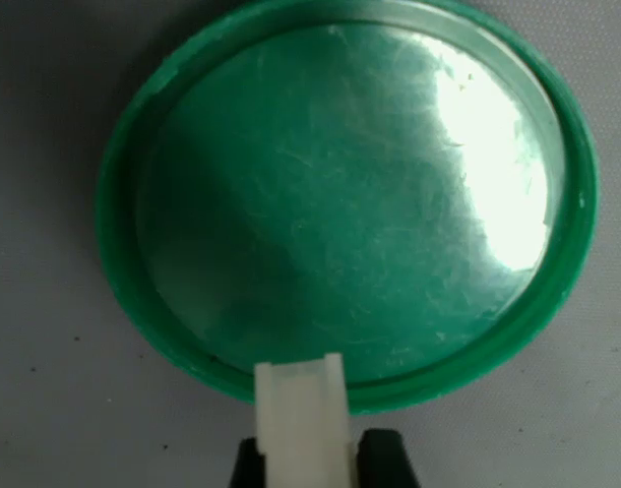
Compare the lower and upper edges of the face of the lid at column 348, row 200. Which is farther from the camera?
The lower edge

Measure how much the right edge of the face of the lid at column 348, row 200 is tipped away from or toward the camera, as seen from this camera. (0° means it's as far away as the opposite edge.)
5° away from the camera

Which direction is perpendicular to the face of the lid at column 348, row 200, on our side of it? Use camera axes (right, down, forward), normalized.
(0.03, 0.50, -0.87)

